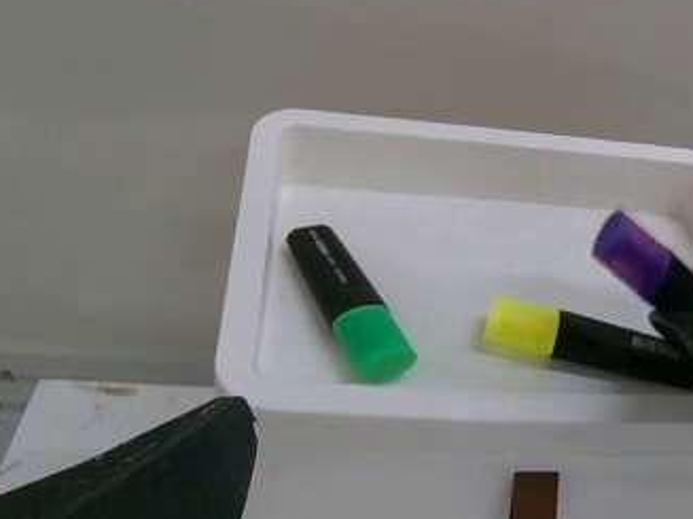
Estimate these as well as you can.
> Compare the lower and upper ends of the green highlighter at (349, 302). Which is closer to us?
lower
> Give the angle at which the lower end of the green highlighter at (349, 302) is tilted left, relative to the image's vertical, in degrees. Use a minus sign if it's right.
-31
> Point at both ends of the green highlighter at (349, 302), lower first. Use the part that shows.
(395, 378) and (303, 225)
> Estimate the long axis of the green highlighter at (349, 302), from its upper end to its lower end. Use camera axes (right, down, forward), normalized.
(0.35, 0.56, -0.75)
